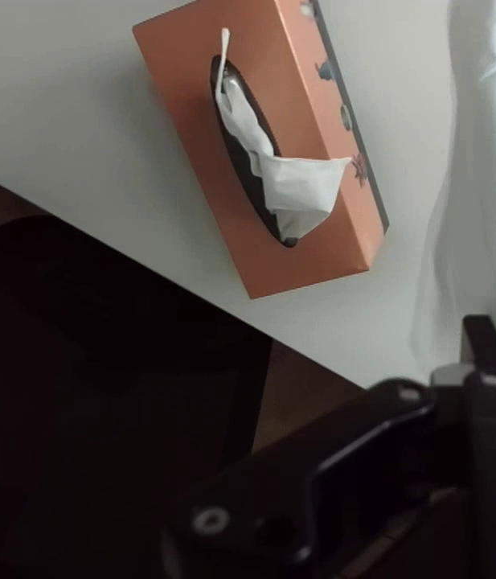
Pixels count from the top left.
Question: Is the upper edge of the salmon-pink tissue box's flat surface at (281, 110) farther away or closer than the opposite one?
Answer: closer

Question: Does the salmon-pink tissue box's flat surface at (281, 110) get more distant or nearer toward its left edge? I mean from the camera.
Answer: more distant

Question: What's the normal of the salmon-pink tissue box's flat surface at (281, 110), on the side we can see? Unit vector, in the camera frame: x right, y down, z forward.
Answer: [-0.34, 0.42, -0.84]

